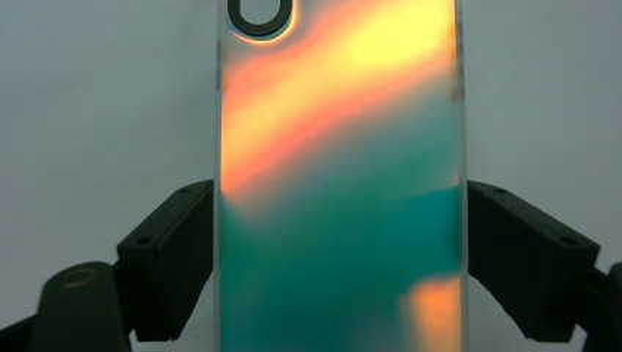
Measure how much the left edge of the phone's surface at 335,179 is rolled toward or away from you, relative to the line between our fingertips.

2° away

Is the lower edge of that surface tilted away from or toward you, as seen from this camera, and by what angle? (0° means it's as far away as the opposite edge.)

2° toward

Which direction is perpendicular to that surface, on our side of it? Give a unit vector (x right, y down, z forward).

(-0.03, -0.05, -1.00)

